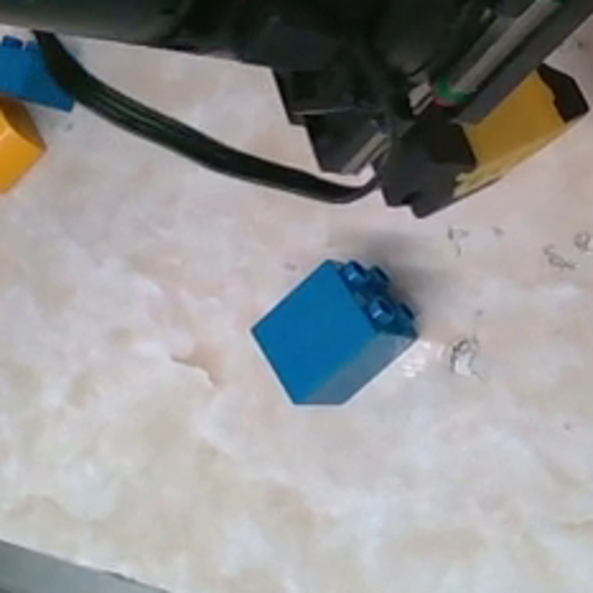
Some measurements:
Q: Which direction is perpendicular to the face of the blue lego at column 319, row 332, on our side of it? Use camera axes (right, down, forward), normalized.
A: x=-0.53, y=-0.08, z=-0.84
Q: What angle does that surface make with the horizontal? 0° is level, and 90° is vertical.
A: 1 degree
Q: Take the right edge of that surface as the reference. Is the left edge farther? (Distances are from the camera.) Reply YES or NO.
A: YES
